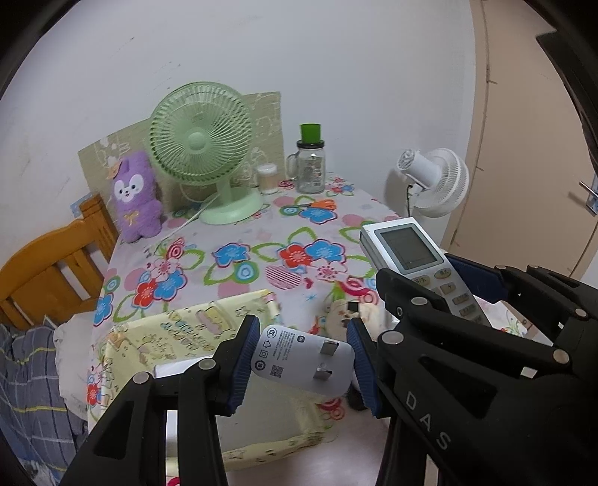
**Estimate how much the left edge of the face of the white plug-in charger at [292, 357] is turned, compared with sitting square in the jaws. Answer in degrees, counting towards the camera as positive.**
-1

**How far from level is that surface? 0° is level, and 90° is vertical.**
12 degrees

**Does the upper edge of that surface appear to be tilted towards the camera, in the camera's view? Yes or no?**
no

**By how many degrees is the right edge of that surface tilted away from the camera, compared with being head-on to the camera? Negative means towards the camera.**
-2

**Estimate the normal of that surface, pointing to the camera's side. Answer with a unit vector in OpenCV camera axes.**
(-0.01, -0.66, -0.75)

